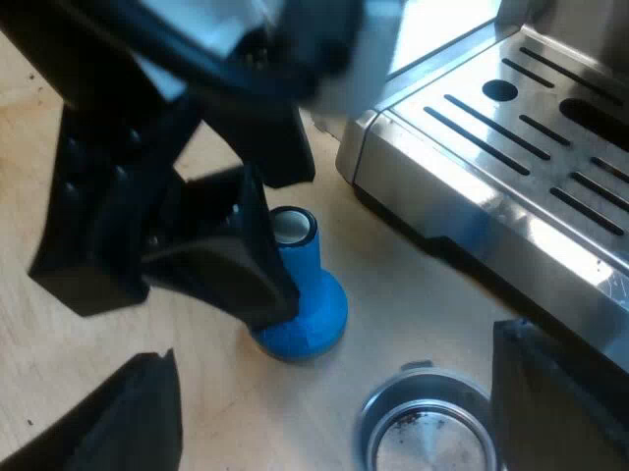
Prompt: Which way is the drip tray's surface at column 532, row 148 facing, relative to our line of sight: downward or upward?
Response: Up.

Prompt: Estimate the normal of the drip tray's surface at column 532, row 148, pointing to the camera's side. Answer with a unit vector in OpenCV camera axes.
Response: x=-0.02, y=-0.64, z=-0.77

